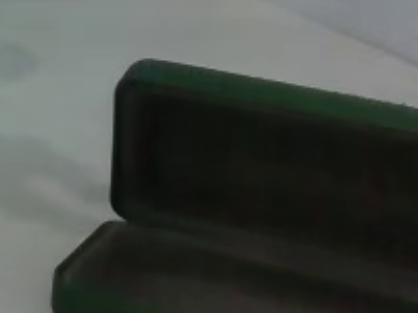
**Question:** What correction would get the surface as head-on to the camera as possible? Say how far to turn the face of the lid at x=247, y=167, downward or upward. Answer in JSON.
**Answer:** {"turn": "up", "degrees": 27}

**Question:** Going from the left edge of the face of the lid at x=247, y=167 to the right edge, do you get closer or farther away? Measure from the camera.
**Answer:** Closer.

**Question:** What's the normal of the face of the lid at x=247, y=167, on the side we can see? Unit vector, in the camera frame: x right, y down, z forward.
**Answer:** [-0.16, 0.44, -0.88]

